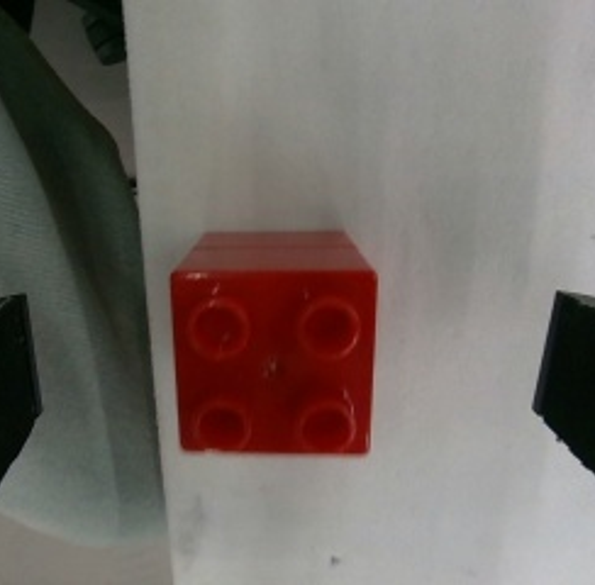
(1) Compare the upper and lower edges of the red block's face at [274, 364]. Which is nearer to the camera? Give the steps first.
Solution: Normal (right, down, forward): [0.01, 0.26, -0.97]
Result: upper
